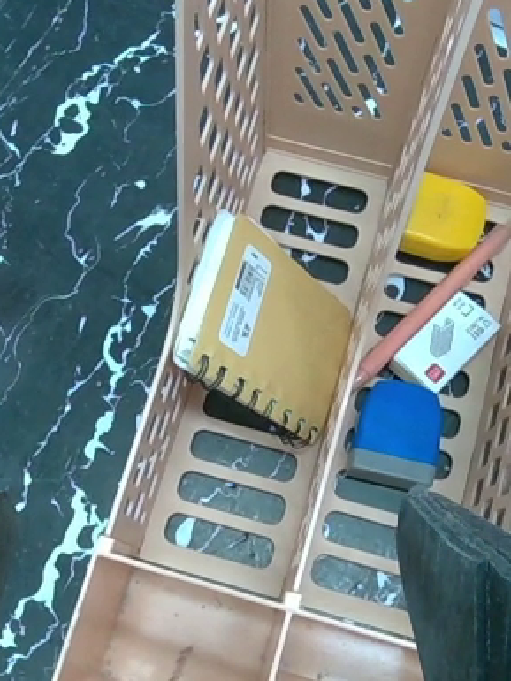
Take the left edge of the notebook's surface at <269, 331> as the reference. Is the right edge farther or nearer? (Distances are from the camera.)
farther

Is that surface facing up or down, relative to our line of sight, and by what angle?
5 deg up

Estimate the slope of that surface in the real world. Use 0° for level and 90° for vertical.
49 deg

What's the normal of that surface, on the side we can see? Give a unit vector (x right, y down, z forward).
x=0.73, y=-0.05, z=-0.68

